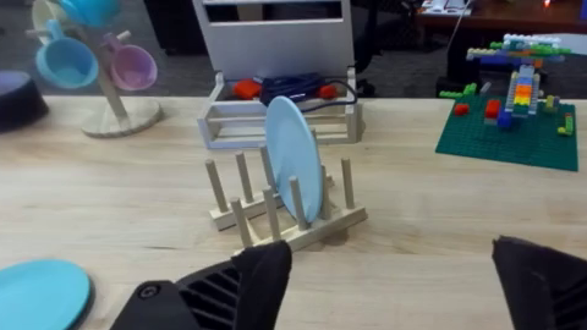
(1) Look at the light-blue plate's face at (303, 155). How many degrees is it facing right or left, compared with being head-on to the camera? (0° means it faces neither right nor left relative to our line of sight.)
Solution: 69 degrees left
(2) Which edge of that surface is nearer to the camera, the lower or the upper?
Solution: upper
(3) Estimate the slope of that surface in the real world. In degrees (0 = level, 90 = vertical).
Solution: 81 degrees
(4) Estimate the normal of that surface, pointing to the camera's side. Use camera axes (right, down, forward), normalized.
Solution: x=-0.93, y=0.18, z=-0.32
